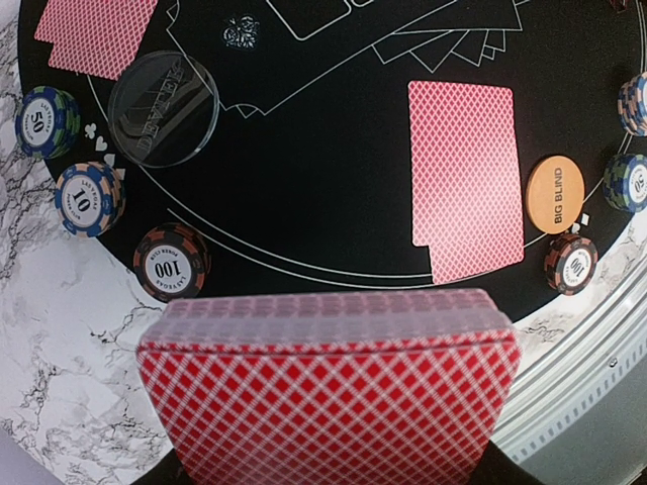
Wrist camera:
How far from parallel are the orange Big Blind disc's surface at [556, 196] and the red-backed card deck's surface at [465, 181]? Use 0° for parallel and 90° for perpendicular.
1°.
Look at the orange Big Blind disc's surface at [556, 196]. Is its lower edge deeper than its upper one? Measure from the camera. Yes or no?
Yes.
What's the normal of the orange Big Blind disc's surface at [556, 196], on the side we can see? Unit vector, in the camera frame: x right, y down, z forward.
x=0.02, y=0.26, z=-0.96
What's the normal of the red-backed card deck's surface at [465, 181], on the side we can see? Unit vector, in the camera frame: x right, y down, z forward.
x=0.05, y=0.27, z=-0.96
